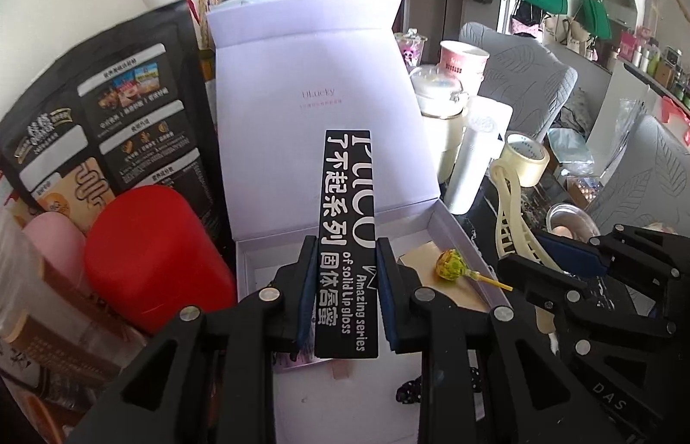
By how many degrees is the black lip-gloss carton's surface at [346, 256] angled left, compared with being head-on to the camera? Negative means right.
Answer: -1
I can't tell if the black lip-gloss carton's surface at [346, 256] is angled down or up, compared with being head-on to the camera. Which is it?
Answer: up
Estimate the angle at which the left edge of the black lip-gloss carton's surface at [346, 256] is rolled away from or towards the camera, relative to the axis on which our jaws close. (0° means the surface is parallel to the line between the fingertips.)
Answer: 0°
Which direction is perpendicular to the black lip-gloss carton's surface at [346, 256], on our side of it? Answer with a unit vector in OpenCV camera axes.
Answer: (0.02, -0.40, -0.92)
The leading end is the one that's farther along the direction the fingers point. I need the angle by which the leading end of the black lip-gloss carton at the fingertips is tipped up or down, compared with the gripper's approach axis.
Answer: up by 41°
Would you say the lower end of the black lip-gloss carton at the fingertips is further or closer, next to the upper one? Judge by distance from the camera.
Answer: closer
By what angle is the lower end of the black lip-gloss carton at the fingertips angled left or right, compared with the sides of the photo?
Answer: 0°
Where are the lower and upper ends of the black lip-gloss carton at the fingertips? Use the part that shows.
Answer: [346, 359] and [347, 129]
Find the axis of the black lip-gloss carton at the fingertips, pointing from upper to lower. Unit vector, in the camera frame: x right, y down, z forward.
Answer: (-0.01, 0.91, -0.41)
